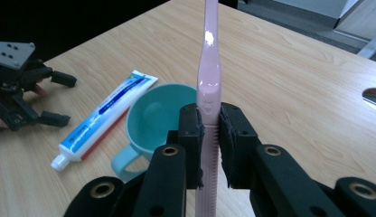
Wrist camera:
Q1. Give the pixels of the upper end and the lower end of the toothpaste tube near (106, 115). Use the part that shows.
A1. (149, 70) and (54, 168)

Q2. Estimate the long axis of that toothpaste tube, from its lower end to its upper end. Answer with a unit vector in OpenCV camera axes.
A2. (0.46, -0.69, 0.55)

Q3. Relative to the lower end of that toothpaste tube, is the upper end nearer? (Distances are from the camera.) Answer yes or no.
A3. no

